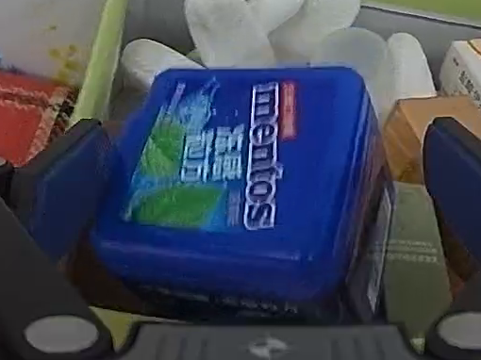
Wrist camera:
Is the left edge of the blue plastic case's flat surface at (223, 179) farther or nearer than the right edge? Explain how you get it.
Normal (right, down, forward): x=-0.25, y=-0.52, z=-0.81
Result: farther
